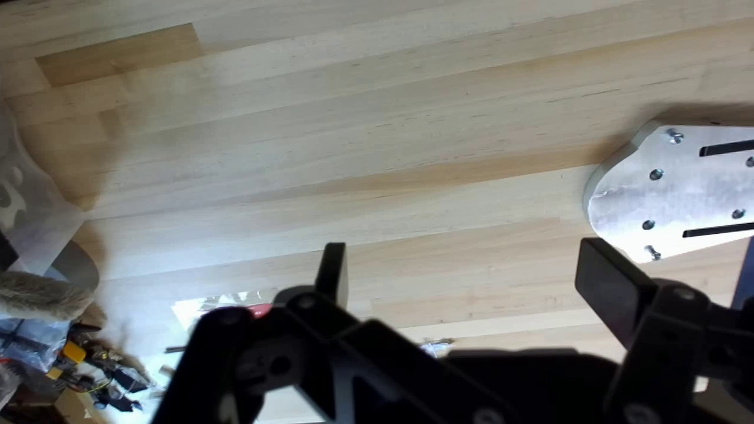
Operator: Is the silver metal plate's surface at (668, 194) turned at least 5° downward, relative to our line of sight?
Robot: Yes.
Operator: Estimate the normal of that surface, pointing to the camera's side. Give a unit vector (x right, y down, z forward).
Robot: (-0.13, 0.46, -0.88)
